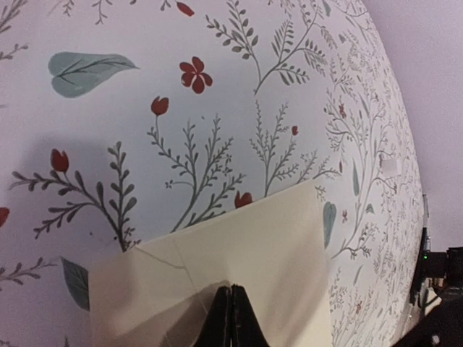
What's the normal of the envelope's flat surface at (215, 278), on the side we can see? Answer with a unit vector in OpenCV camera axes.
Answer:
[0.63, -0.10, -0.77]
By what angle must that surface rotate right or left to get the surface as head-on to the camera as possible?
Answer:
turn it 37 degrees left
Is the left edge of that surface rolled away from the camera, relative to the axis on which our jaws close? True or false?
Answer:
false
